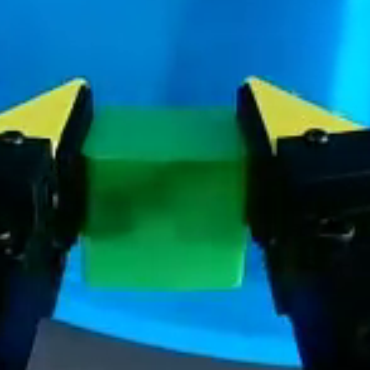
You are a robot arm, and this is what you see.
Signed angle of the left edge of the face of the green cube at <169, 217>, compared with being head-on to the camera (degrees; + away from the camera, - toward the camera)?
-4
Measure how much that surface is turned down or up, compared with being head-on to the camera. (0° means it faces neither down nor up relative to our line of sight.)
down by 34°
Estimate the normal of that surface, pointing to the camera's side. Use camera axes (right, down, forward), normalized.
x=0.09, y=0.51, z=-0.86
